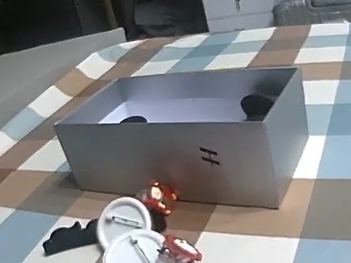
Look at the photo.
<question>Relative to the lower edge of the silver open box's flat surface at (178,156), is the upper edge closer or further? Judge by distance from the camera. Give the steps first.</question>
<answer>Normal (right, down, forward): x=-0.47, y=0.48, z=-0.75
Result: closer</answer>
